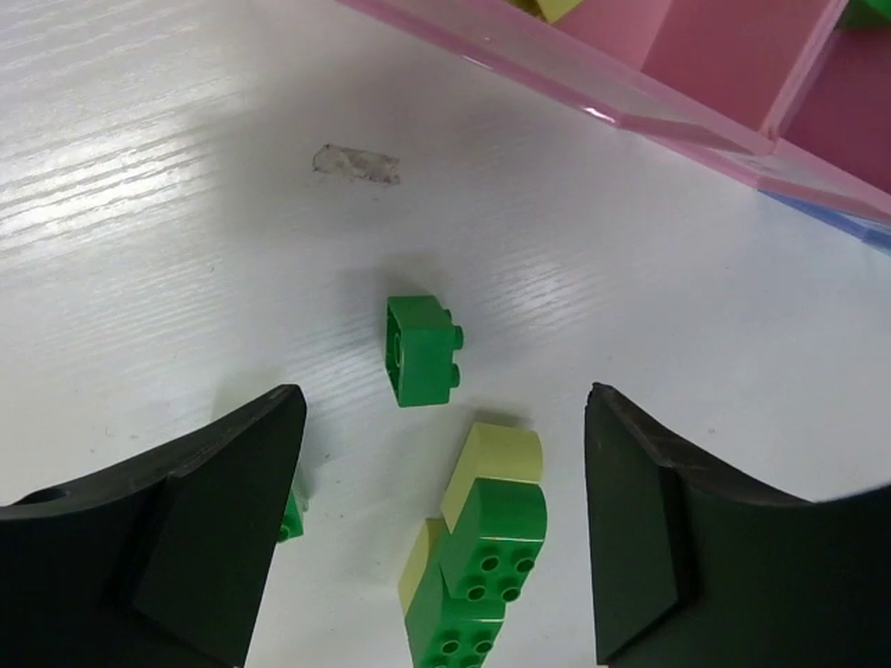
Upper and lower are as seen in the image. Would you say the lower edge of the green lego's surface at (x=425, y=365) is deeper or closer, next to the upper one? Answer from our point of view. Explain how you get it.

Normal (right, down, forward): x=0.27, y=0.40, z=-0.87
Result: Deeper.

